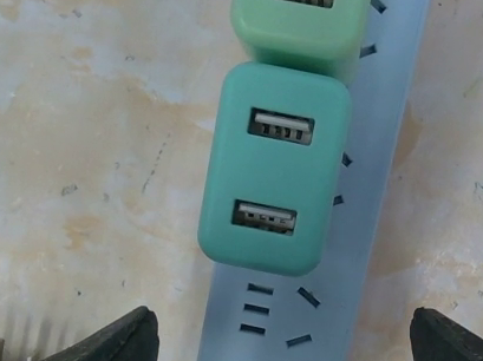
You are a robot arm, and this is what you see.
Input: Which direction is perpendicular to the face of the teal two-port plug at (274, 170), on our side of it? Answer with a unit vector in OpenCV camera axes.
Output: x=-0.14, y=0.04, z=-0.99
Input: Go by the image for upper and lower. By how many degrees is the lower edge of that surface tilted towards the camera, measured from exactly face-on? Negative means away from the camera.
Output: -1
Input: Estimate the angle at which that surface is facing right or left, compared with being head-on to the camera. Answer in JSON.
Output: {"direction": "left", "degrees": 4}
